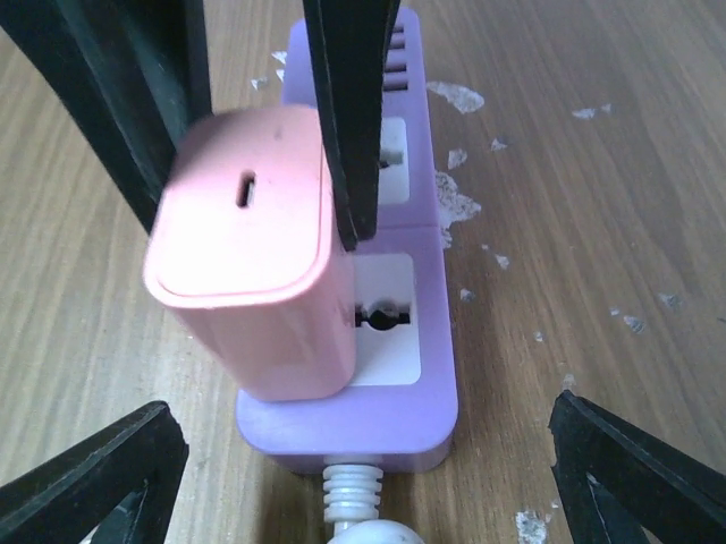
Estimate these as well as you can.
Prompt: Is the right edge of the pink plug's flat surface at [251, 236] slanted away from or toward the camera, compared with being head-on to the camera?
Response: Toward the camera

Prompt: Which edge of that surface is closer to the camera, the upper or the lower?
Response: The lower edge

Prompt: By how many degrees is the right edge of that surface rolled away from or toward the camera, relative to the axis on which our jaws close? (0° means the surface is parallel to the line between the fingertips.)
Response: Toward the camera by 3 degrees

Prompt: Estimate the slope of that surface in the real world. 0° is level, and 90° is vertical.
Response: 3 degrees

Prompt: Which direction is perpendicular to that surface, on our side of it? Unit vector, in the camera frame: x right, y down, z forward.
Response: (-0.07, -0.53, -0.84)

